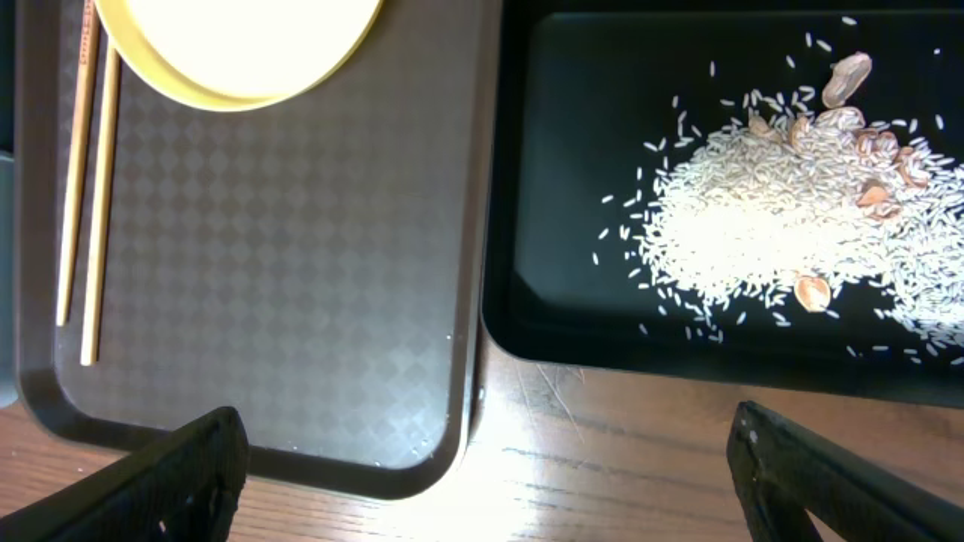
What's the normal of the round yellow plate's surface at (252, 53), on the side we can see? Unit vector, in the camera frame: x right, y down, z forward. x=-0.16, y=0.07, z=-0.98
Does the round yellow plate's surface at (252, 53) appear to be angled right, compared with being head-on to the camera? no
